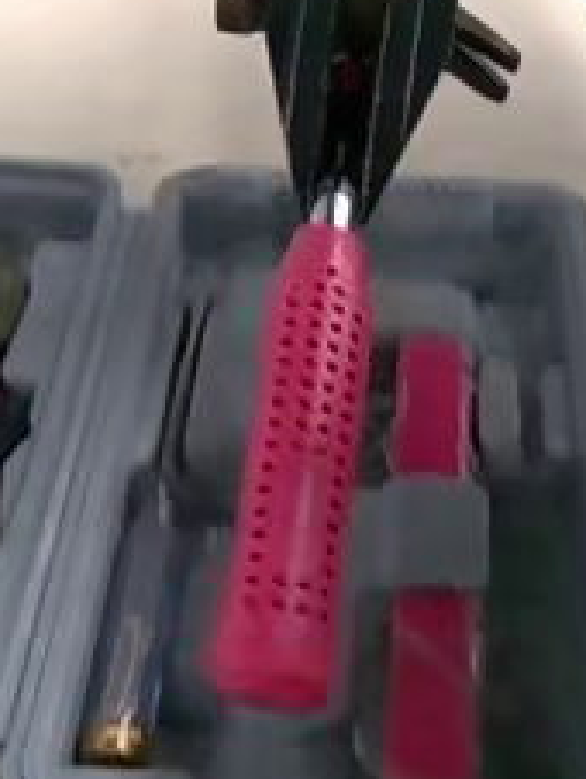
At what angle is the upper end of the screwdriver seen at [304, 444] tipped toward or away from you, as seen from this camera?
Away from me by 38 deg.

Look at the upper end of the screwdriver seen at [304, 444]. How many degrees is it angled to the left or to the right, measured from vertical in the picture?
To the right by 7 deg.

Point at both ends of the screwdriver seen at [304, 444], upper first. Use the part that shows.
[335, 183] and [272, 711]

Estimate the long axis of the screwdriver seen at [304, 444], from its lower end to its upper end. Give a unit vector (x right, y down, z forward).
x=0.10, y=-0.78, z=0.62

